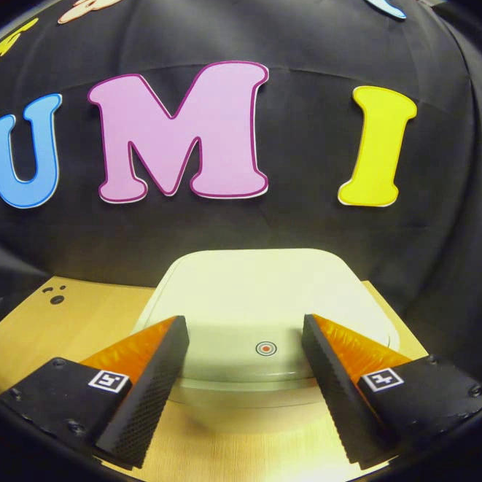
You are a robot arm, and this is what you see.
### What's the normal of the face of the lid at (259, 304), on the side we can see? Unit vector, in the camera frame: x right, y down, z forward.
x=-0.04, y=-0.92, z=-0.38

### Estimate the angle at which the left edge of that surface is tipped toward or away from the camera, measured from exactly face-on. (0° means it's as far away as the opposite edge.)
0°

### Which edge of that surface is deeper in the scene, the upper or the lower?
The upper edge

